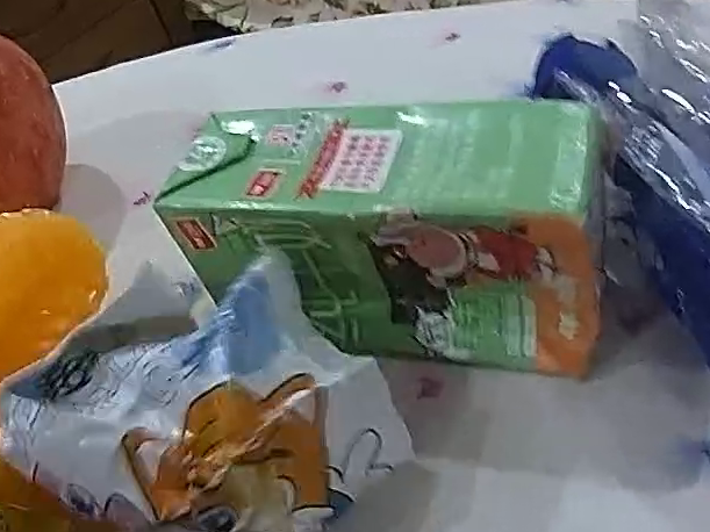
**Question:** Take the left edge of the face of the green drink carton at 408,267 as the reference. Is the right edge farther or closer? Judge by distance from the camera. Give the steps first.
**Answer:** Normal (right, down, forward): (-0.26, 0.70, -0.67)
Result: closer

